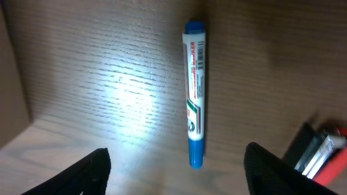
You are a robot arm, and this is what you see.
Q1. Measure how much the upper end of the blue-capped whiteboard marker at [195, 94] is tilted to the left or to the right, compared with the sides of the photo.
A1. to the left by 1°

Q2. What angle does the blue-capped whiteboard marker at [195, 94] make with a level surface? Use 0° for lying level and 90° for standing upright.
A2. 0°

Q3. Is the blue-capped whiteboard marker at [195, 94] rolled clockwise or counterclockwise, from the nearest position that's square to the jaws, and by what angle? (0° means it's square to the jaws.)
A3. counterclockwise by 5°

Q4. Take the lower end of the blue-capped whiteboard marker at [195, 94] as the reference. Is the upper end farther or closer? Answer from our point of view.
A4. closer

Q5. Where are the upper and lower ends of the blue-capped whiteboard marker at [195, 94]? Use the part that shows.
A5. [193, 20] and [196, 168]

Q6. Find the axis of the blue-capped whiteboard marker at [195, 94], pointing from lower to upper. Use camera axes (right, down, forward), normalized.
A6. (-0.08, -0.88, -0.47)

